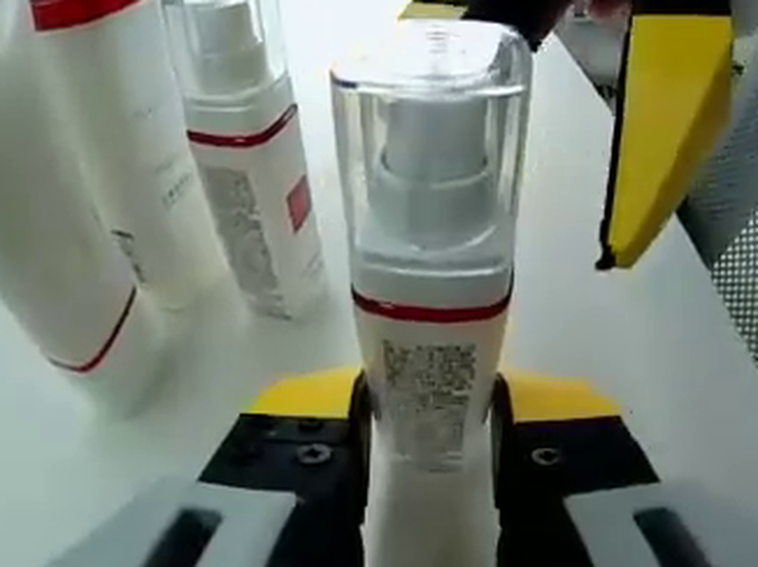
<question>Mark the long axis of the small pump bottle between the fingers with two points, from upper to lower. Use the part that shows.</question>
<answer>(432, 21) and (432, 468)</answer>
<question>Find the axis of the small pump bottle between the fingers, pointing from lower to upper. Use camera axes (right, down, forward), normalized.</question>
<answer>x=-0.06, y=-0.74, z=-0.67</answer>
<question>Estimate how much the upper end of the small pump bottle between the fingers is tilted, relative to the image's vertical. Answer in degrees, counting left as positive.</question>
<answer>0</answer>
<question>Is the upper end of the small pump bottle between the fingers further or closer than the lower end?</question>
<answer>Closer.</answer>
